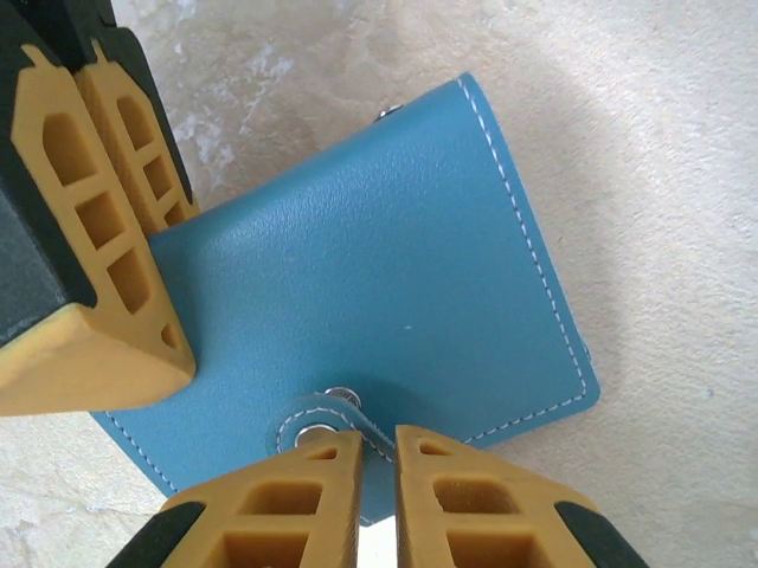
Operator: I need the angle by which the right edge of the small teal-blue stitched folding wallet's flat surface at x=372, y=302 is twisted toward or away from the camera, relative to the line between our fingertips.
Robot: 0°
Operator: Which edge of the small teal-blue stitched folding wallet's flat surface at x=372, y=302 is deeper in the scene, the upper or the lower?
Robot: lower
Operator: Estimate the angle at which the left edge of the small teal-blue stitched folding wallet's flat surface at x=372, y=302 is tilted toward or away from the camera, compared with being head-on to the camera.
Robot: 2° away
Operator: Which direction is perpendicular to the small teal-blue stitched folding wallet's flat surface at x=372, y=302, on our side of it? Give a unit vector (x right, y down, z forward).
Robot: x=-0.01, y=0.36, z=-0.93
